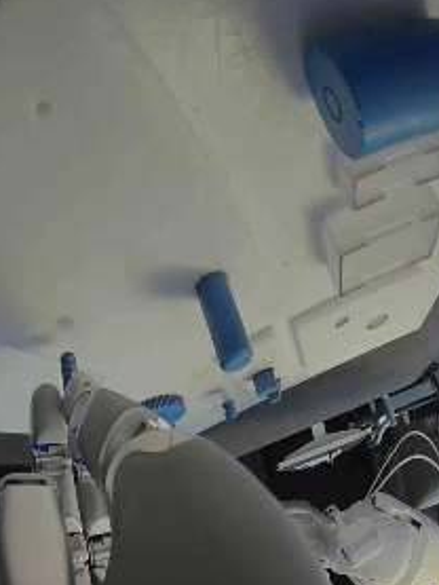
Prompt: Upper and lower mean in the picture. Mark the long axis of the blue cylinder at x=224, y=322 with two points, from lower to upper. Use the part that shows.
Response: x=240, y=369 and x=206, y=275

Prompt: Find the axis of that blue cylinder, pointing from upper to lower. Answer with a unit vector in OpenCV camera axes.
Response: x=0.36, y=0.76, z=-0.53

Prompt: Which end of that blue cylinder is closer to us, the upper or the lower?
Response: Lower.

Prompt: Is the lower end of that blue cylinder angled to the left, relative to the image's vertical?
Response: No.

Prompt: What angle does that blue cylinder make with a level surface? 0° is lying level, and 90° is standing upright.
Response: 86 deg.

